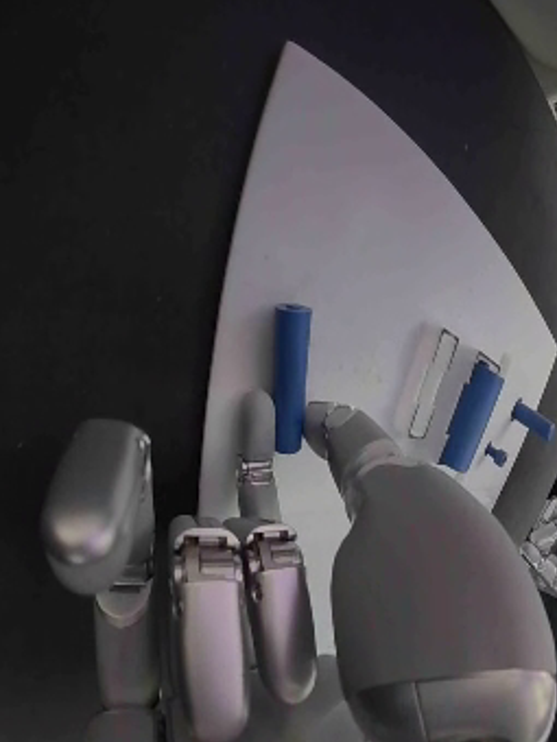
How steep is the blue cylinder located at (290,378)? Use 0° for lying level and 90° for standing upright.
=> 3°
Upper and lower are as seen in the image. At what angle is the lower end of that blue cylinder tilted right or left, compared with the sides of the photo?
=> left by 2°
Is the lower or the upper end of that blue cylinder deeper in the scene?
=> lower
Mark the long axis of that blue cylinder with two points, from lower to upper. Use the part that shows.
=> (288,452) and (292,304)
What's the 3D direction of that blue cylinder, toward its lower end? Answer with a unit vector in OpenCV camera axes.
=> x=-0.02, y=0.97, z=0.25
